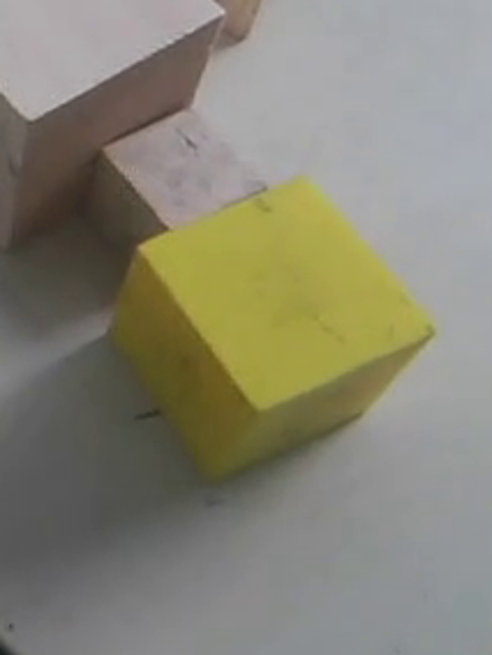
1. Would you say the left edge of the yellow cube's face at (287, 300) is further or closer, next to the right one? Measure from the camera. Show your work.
Normal (right, down, forward): [0.24, -0.44, -0.87]
Result: Closer.
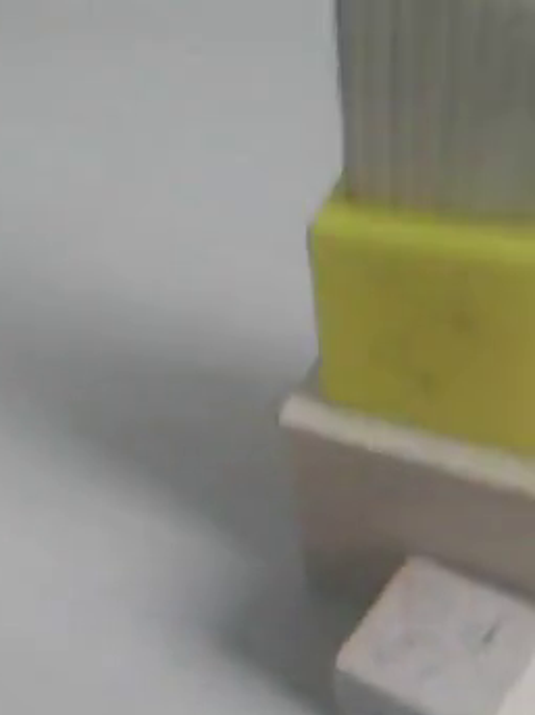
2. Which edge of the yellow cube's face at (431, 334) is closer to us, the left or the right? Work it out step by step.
Normal (right, down, forward): [-0.47, 0.65, -0.60]
Result: Right.
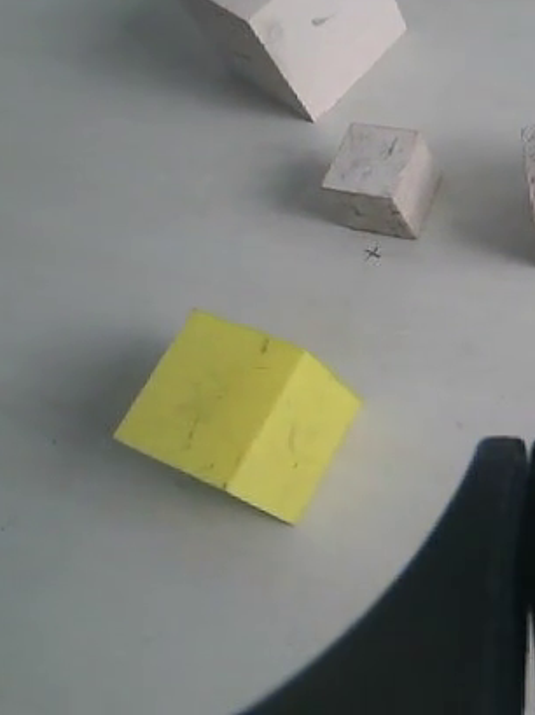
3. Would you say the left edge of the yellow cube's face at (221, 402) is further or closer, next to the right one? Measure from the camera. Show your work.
Normal (right, down, forward): [-0.45, -0.39, -0.80]
Result: Further.
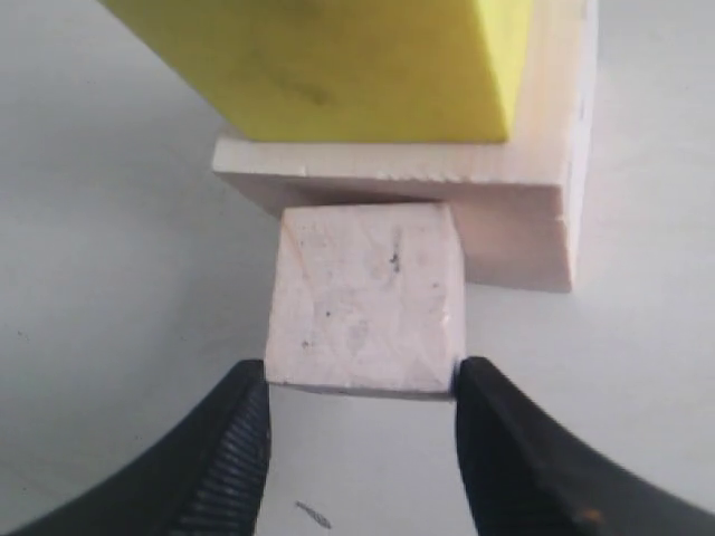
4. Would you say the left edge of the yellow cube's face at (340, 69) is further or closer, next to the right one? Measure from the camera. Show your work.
Normal (right, down, forward): [-0.20, 0.94, -0.27]
Result: Further.
